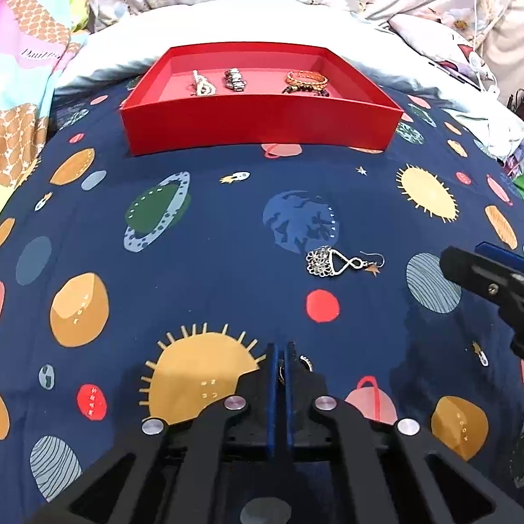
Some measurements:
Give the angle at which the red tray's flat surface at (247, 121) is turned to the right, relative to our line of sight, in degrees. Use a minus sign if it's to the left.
6

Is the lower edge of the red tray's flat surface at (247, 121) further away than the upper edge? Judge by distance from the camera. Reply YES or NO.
YES

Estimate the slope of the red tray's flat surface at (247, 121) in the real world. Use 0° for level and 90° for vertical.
89°

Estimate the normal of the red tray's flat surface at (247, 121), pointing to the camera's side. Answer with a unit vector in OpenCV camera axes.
x=0.13, y=0.86, z=-0.49

